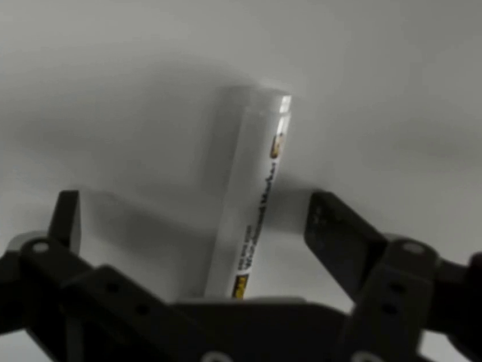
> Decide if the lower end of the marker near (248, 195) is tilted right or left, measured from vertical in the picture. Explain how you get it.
Ends: lower (222, 301); upper (274, 89)
Result: Left
